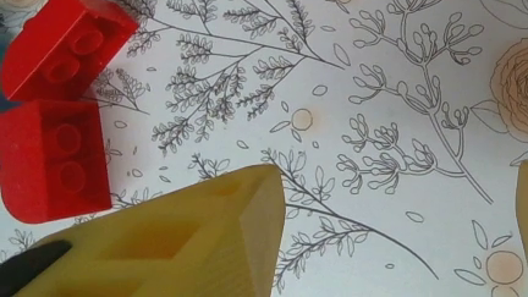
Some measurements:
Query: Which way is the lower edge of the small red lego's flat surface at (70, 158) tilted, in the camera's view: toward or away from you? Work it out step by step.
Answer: Normal (right, down, forward): x=0.84, y=-0.27, z=-0.48
Result: Toward me
